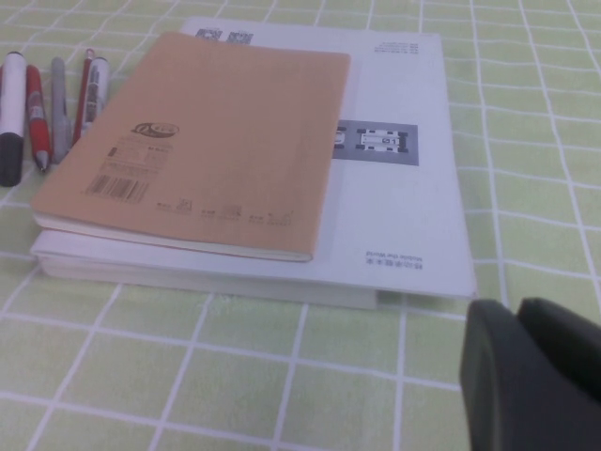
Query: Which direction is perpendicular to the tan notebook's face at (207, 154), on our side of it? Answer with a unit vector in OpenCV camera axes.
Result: (0.07, -0.73, -0.68)
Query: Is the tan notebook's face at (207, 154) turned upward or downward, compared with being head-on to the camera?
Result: Up
